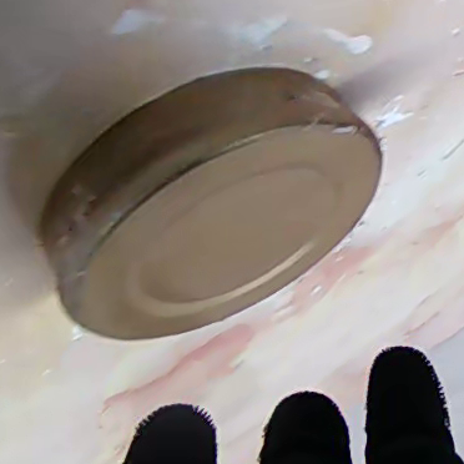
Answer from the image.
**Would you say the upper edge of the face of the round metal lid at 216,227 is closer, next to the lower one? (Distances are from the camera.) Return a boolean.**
true

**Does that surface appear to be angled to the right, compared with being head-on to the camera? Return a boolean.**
true

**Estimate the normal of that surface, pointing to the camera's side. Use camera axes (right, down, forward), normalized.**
[0.47, 0.72, -0.51]

